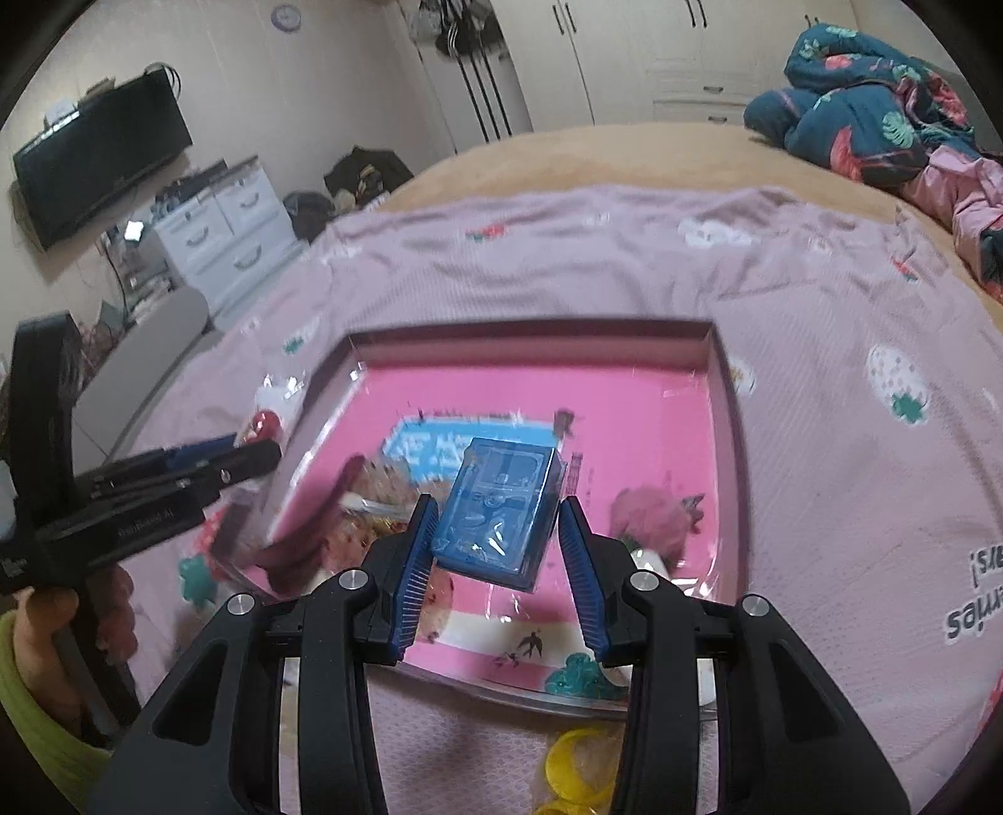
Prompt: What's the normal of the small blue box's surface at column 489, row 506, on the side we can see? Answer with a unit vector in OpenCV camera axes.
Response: x=-0.21, y=-0.60, z=-0.77

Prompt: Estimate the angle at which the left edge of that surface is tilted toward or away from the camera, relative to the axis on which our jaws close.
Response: Away by 13 degrees.

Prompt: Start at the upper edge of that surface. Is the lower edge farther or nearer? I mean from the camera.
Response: Nearer.

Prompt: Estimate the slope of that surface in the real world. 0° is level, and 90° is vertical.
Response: 4 degrees.

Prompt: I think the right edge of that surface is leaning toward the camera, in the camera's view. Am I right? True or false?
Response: True.

